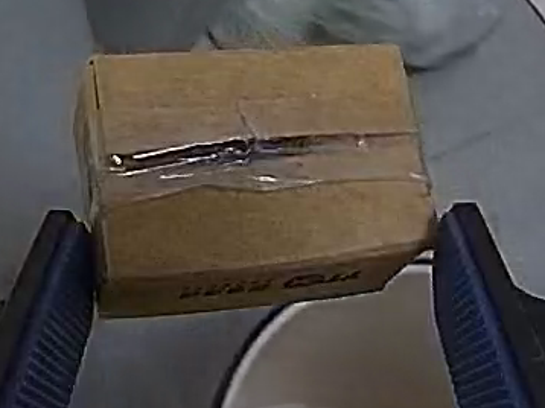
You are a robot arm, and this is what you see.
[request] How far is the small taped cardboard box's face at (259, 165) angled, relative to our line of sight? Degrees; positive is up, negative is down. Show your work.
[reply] Normal (right, down, forward): [0.21, -0.27, -0.94]
Result: 18
